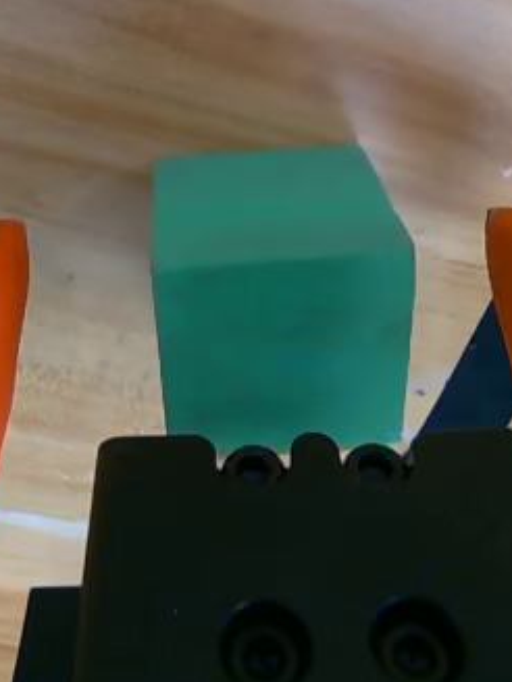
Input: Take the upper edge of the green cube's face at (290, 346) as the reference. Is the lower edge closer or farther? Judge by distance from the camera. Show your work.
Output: Normal (right, down, forward): [0.07, 0.40, -0.91]
Result: farther
